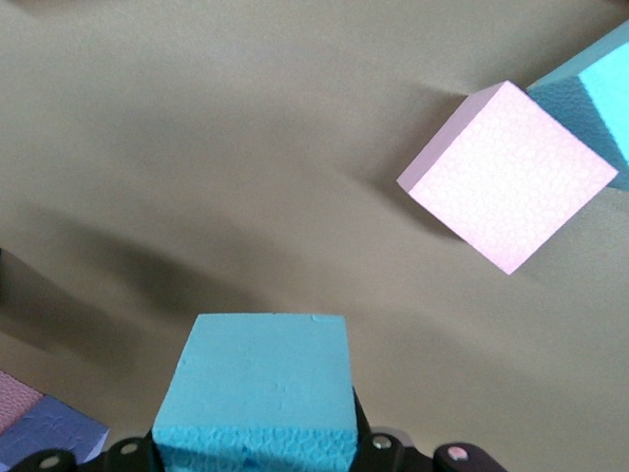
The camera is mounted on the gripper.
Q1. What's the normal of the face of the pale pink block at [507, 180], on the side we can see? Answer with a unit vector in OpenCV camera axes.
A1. (-0.12, 0.24, -0.96)

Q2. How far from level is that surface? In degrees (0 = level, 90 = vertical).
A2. 1 degree

